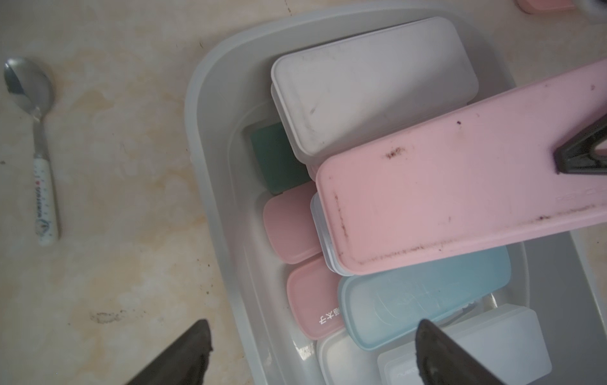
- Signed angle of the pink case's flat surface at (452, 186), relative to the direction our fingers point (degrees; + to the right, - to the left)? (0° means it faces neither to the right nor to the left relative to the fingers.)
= -13
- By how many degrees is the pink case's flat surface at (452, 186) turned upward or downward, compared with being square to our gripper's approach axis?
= 29° up.
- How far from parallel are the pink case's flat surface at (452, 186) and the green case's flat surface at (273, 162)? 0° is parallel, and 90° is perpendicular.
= 18°.
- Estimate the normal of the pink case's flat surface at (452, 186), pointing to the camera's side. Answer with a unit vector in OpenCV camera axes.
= (-0.21, -0.08, -0.97)
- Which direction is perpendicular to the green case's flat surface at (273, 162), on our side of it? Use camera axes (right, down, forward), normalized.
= (0.10, -0.07, -0.99)
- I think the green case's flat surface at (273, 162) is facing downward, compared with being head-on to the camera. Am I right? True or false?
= False.
